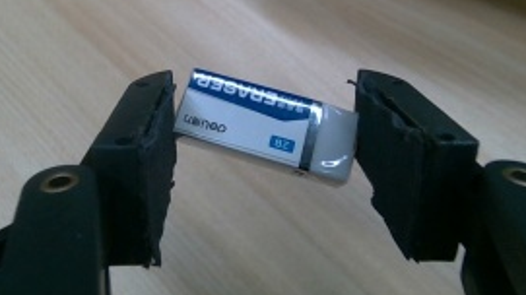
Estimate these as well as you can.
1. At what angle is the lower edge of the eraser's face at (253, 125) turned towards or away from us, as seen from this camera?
towards by 8 deg
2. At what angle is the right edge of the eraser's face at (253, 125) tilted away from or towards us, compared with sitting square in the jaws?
towards by 3 deg
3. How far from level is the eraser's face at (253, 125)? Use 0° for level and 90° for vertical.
14 deg
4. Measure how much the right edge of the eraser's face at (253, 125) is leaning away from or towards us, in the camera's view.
away by 1 deg
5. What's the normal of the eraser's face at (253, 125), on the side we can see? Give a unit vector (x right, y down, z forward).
x=0.03, y=-0.10, z=-0.99
